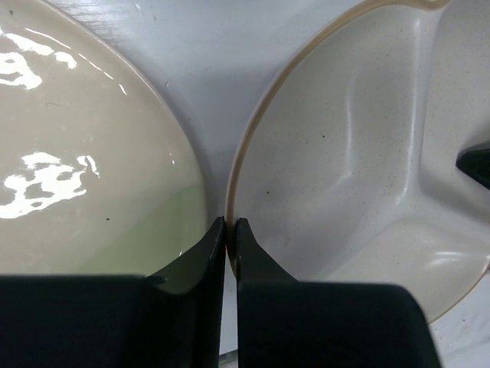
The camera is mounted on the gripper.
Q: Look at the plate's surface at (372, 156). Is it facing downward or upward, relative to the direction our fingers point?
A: upward
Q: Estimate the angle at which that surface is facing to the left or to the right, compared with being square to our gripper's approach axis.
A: 17° to the right
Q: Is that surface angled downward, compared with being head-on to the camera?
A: yes
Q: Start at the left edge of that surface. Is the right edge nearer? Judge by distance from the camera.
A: no
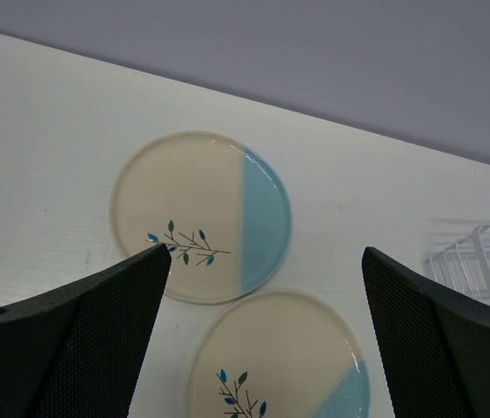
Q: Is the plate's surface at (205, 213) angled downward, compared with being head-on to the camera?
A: no
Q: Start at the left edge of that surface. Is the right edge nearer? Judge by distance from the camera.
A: no
